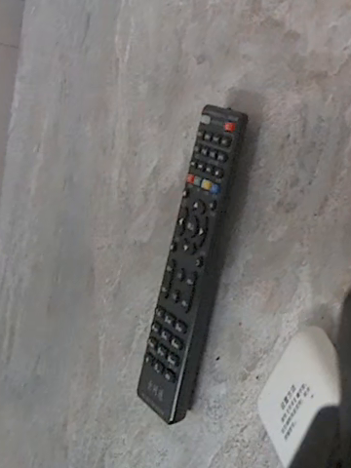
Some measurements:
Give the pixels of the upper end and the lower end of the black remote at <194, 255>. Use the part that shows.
<222, 107> and <161, 423>
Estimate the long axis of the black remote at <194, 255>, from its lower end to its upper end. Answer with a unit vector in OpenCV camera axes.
(0.16, -0.98, -0.14)
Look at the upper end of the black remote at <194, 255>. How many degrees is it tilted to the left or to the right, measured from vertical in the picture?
11 degrees to the right
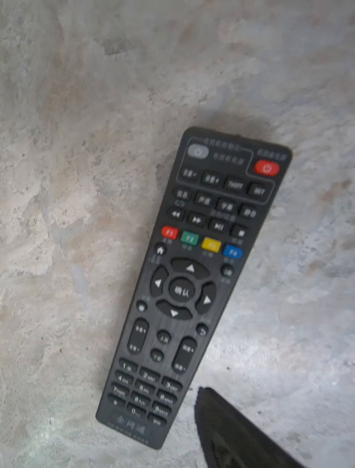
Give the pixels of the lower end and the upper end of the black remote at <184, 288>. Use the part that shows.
<128, 441> and <240, 134>
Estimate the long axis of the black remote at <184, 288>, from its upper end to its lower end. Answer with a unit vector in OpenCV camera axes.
(-0.30, 0.93, 0.20)
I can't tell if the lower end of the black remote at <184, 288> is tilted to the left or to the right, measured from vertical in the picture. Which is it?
To the left
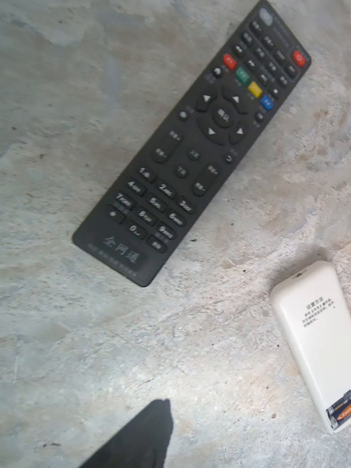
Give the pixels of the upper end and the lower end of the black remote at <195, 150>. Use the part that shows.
<286, 23> and <111, 269>
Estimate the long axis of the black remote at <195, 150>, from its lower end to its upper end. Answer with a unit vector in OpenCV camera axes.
(0.57, -0.82, -0.03)
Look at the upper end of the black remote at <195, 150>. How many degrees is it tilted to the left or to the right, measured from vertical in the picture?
35 degrees to the right
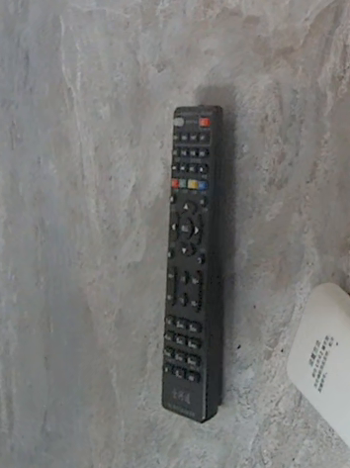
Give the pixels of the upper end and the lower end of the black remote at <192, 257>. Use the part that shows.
<195, 105> and <189, 426>
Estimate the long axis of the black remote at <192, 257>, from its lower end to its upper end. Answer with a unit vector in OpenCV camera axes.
(-0.04, -0.99, -0.11)
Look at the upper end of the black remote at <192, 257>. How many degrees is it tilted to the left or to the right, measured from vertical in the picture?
1 degree to the right
